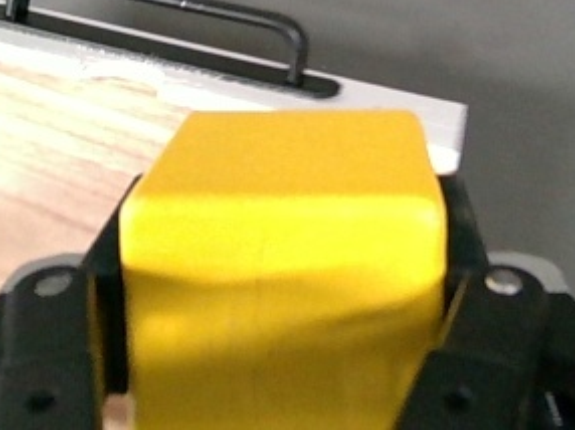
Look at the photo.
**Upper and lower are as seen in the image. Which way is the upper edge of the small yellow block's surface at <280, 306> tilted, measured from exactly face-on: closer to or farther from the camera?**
closer to the camera

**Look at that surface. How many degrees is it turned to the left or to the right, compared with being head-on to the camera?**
2 deg to the left

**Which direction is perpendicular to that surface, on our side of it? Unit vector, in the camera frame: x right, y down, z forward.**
x=-0.02, y=0.42, z=-0.91

